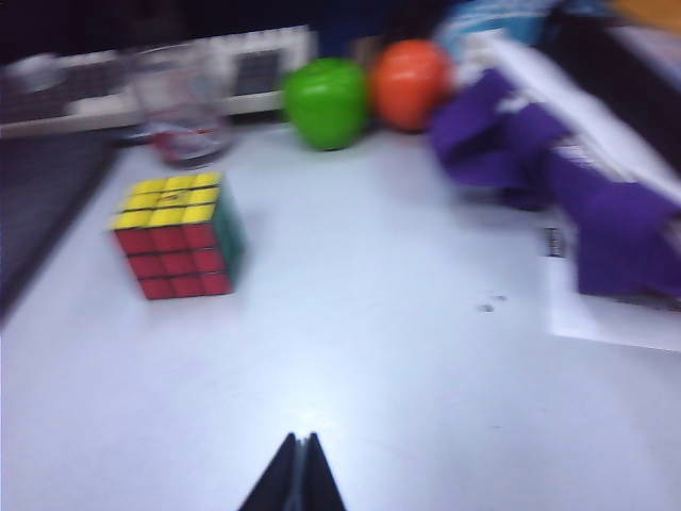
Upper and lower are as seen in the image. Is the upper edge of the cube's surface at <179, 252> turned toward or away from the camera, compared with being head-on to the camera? Toward
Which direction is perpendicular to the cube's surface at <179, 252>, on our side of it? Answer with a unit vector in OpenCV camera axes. x=0.03, y=0.63, z=-0.77
